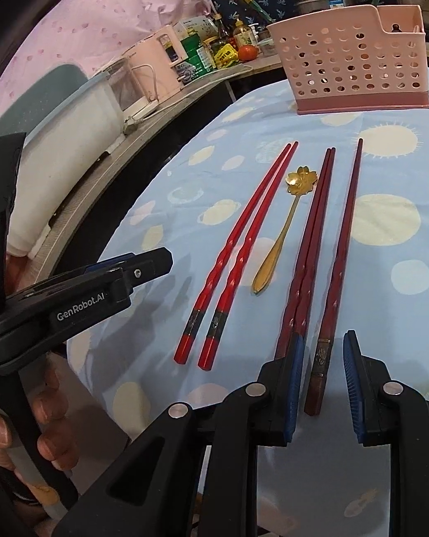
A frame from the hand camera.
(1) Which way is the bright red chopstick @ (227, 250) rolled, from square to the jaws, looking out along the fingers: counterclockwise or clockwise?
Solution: Clockwise.
